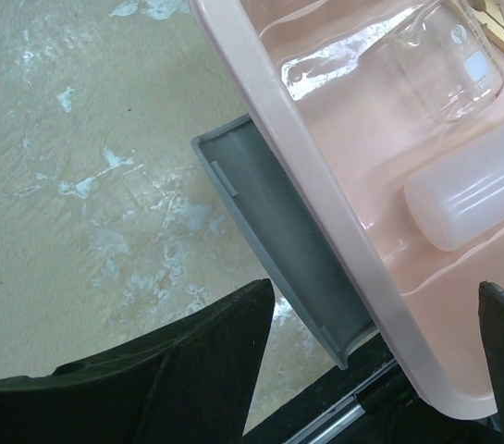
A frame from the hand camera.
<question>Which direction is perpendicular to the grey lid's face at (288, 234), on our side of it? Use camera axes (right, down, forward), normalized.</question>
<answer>(0.19, 0.06, -0.98)</answer>
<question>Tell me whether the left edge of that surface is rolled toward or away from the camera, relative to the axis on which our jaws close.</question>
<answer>toward</answer>
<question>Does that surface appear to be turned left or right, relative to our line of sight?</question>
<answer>right</answer>
